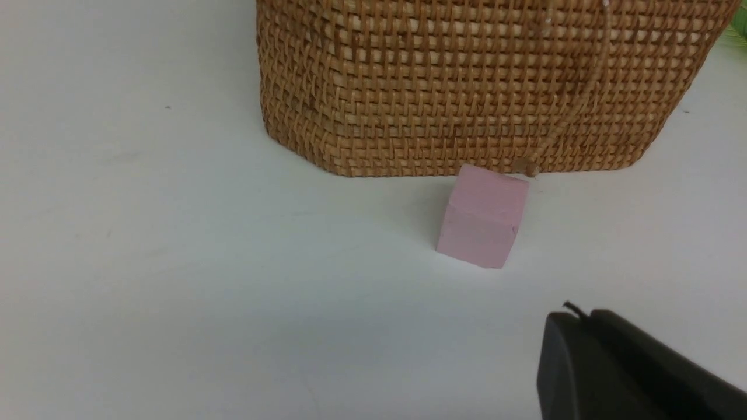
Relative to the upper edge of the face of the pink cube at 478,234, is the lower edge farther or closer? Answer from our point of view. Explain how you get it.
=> Normal (right, down, forward): x=-0.31, y=0.66, z=-0.68
Result: Farther.
